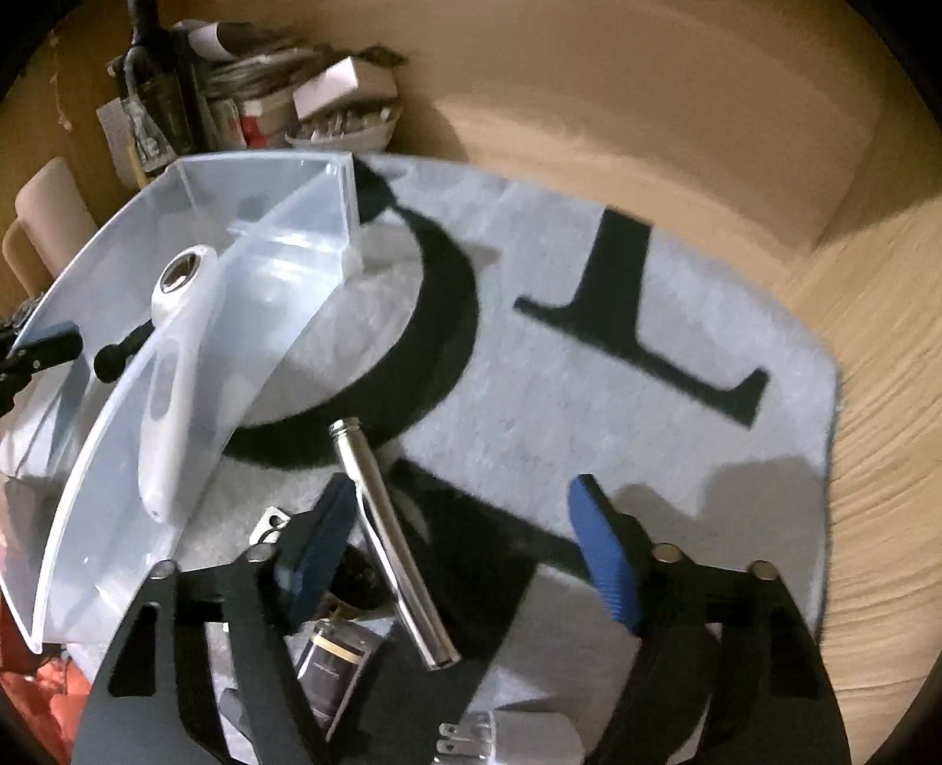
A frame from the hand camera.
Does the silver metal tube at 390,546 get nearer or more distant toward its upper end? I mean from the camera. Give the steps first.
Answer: Ends: upper 344,418; lower 446,668
Axis, lower to upper (right, down, forward): [-0.42, -0.78, 0.46]
Result: More distant.
